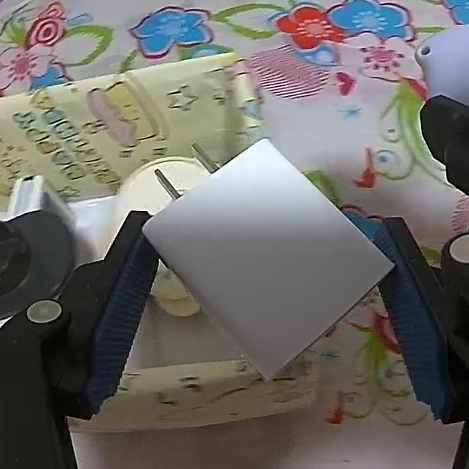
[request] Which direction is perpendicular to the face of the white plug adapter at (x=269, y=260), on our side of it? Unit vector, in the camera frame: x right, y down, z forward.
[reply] (-0.07, -0.29, -0.95)
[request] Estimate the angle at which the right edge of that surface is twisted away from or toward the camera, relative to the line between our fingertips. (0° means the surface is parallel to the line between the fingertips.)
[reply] Toward by 2 degrees.
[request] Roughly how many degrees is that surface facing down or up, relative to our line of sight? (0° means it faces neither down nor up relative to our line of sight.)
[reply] Up by 14 degrees.
